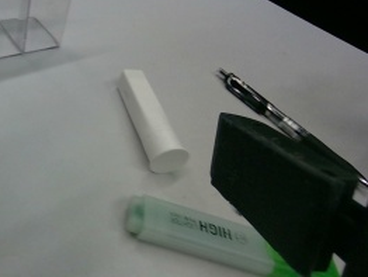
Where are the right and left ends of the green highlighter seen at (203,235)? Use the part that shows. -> (299,265) and (128,212)
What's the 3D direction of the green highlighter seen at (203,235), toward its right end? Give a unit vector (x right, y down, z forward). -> x=0.90, y=0.28, z=0.34
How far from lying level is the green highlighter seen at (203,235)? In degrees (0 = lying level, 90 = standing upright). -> 0 degrees
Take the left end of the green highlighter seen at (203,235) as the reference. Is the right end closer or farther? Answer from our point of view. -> Farther
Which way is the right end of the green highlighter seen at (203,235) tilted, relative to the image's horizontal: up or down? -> Down
